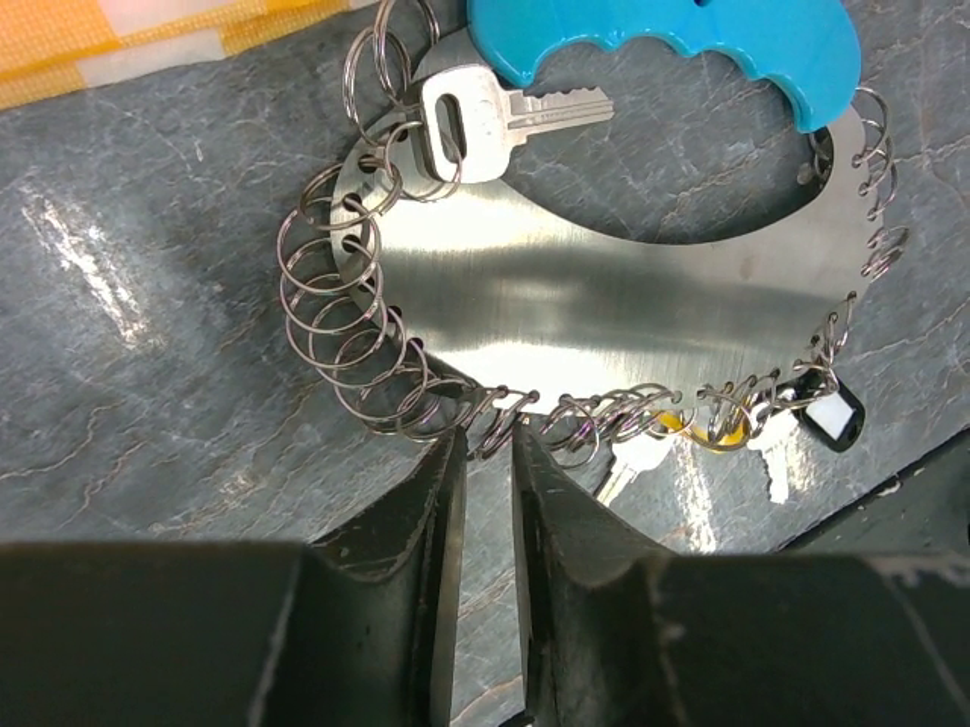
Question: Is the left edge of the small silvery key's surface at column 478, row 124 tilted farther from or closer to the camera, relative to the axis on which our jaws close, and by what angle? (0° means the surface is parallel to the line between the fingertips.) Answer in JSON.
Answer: {"direction": "closer", "degrees": 25}

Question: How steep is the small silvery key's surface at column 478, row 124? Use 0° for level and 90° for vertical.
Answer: 2 deg

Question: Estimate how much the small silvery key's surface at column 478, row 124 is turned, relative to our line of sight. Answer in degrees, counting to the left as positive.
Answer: -23

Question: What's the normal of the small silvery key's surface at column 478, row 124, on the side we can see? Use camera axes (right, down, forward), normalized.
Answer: [0.40, 0.29, -0.87]

